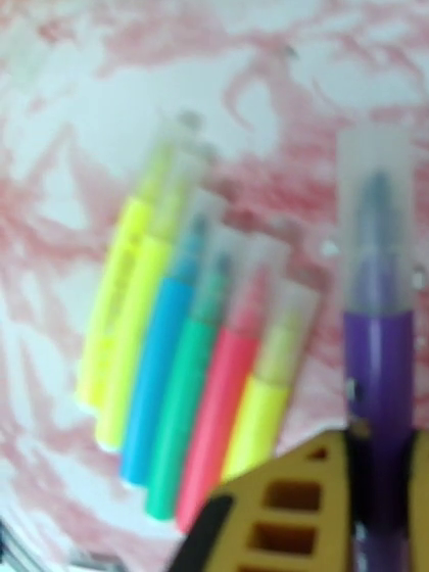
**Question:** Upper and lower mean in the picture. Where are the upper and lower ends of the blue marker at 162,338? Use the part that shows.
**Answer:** 211,192 and 132,484

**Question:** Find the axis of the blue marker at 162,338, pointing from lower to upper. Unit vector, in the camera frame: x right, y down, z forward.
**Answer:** (0.33, -0.94, -0.06)

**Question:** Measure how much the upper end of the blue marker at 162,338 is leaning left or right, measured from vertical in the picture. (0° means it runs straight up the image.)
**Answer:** right by 15 degrees

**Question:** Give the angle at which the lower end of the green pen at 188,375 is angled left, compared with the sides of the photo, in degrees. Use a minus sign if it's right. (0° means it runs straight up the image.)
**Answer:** 15

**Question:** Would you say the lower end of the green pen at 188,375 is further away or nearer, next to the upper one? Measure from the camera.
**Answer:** further away

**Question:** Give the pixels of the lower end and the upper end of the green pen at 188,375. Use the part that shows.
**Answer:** 157,518 and 235,229

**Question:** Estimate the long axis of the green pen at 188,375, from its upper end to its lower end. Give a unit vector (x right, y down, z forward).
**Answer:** (-0.34, 0.94, 0.08)

